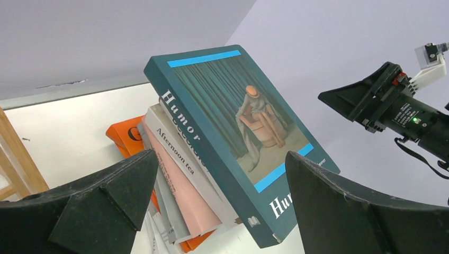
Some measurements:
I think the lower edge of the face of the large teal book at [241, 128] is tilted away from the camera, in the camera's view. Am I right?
No.
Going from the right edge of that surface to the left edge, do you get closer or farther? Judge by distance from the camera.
Closer.
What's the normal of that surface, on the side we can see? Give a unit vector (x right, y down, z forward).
x=0.41, y=-0.51, z=-0.76
